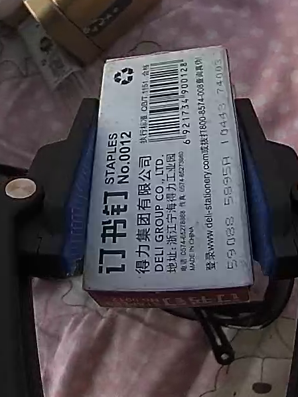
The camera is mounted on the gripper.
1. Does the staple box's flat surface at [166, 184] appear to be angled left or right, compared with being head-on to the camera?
Left
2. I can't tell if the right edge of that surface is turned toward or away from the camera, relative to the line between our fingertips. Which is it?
Toward
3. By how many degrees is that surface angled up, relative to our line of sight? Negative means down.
23
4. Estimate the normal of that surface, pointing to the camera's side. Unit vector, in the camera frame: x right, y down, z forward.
[-0.24, -0.35, -0.91]
